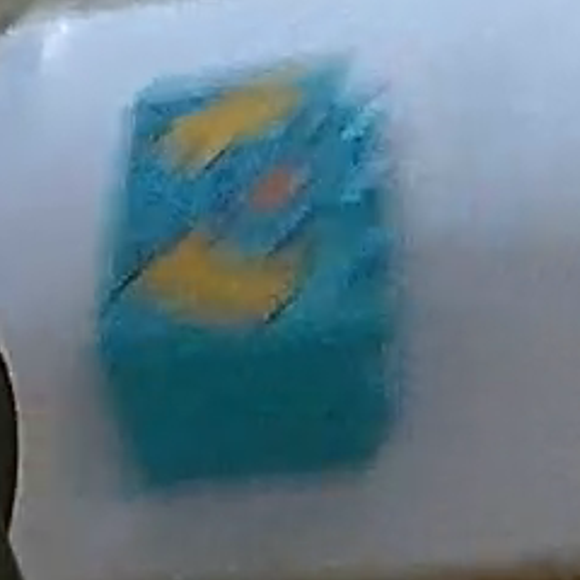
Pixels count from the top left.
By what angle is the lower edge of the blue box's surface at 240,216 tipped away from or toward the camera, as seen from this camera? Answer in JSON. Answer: {"direction": "toward", "degrees": 49}
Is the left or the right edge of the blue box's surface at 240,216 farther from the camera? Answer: Left
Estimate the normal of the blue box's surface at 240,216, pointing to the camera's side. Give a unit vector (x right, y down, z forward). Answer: (-0.16, -0.72, -0.68)
